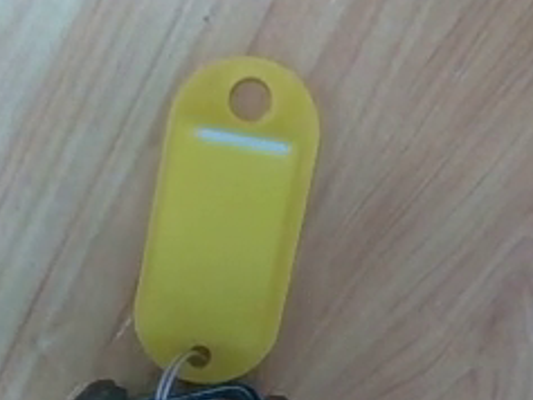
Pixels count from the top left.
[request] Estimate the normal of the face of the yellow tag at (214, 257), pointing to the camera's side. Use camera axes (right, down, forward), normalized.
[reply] x=0.00, y=0.20, z=-0.98
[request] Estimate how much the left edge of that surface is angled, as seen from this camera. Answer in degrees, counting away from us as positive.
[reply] 3
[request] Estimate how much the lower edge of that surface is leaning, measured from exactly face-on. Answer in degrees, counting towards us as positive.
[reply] -15
